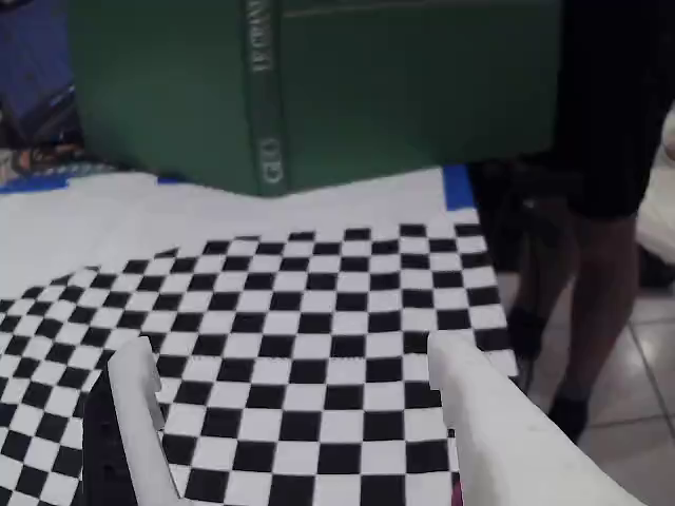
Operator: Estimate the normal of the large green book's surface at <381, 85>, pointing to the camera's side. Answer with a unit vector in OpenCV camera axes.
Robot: (0.28, 0.53, -0.80)
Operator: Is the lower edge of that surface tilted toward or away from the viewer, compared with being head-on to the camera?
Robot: away from the viewer
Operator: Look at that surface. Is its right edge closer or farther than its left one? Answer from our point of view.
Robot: farther
